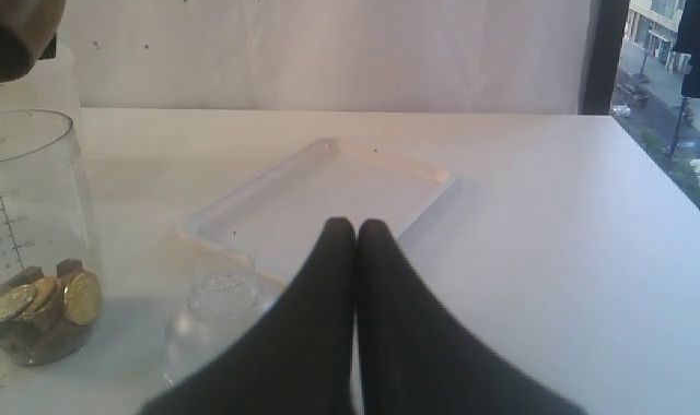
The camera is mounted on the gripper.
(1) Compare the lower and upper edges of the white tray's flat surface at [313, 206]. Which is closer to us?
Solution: The lower edge
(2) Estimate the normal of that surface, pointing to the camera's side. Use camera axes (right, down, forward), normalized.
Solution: x=-0.02, y=-0.85, z=-0.53
